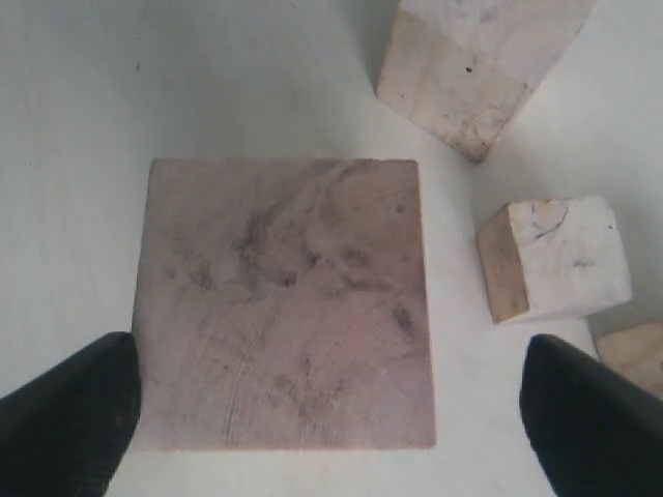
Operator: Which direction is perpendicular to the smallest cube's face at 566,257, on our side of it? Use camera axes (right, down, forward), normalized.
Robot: (0.02, -0.27, -0.96)
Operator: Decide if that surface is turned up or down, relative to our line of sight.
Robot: Up
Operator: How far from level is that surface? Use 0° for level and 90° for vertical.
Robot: 0°
